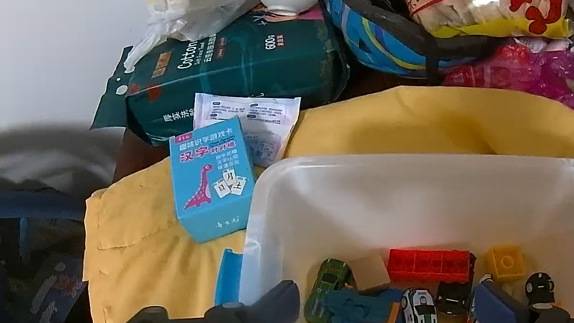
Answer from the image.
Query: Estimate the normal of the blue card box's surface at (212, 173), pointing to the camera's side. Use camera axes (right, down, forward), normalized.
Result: [-0.12, -0.54, -0.83]
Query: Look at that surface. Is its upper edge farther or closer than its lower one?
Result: farther
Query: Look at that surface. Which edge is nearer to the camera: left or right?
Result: right
